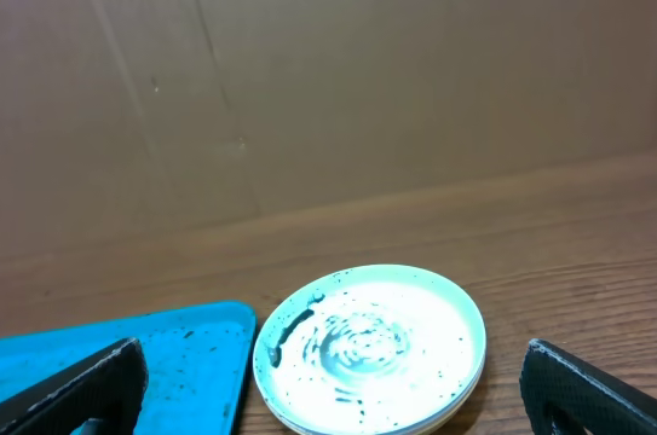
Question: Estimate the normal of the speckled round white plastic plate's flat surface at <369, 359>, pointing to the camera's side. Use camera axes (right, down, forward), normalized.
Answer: [-0.20, -0.87, -0.46]

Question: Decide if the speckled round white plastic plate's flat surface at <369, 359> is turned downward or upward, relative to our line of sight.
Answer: Upward

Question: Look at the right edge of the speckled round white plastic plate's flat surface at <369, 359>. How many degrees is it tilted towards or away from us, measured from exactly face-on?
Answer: 11° towards us

